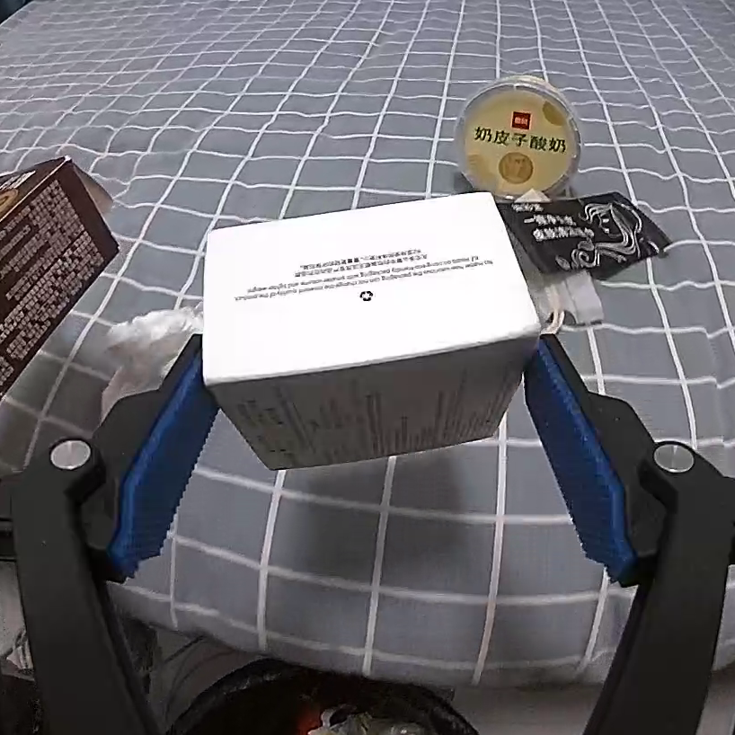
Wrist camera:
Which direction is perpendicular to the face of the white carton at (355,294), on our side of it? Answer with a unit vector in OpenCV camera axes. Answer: [-0.05, -0.38, -0.92]
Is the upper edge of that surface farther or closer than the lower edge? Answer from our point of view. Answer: farther
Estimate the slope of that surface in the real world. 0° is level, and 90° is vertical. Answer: 12°
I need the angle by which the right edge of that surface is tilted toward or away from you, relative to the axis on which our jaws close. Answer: toward me by 2°
